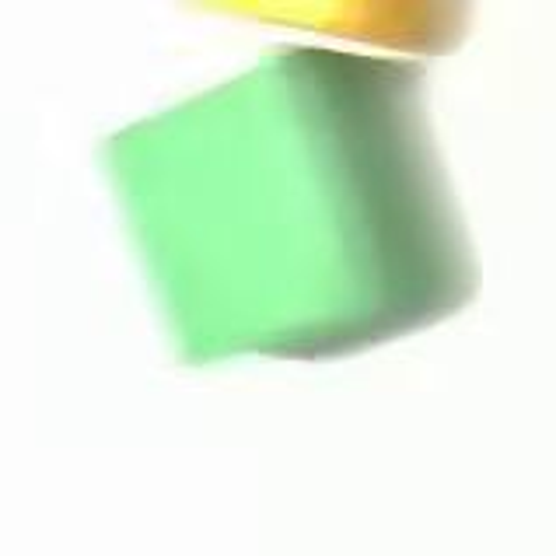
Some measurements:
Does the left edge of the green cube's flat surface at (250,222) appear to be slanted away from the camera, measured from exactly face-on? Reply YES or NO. YES
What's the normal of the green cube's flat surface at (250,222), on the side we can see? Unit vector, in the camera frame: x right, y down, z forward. x=-0.39, y=0.03, z=-0.92
